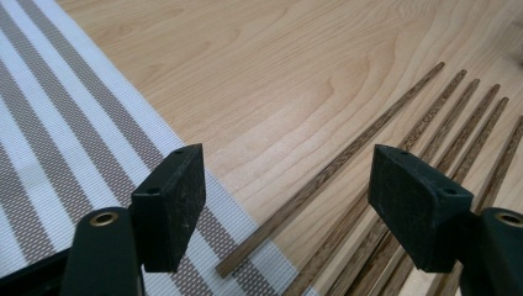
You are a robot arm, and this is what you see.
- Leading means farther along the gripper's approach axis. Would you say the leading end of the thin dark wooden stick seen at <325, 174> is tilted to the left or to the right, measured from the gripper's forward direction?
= Right.
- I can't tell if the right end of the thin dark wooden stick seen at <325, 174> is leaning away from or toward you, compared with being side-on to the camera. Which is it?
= Away.
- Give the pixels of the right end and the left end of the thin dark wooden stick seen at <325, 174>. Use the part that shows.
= <443, 63> and <219, 274>
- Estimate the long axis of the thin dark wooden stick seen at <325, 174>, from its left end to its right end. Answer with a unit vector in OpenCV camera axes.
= [0.73, -0.54, 0.42]
